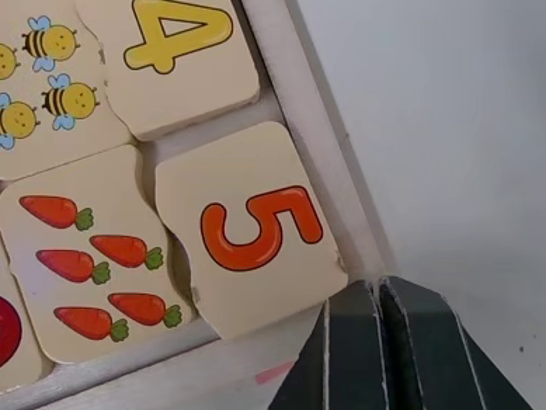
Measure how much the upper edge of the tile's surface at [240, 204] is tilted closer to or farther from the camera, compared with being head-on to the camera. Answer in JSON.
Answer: {"direction": "farther", "degrees": 8}
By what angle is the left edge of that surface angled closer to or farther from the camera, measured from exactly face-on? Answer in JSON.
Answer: {"direction": "farther", "degrees": 4}
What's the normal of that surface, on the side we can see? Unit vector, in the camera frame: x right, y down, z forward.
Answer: [-0.01, -0.14, -0.99]
